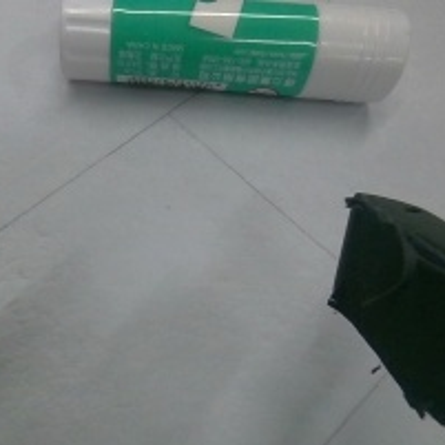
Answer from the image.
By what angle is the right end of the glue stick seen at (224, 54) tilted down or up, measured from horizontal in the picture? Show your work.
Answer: Ends: right (406, 63); left (60, 47)
Result: 3° down.
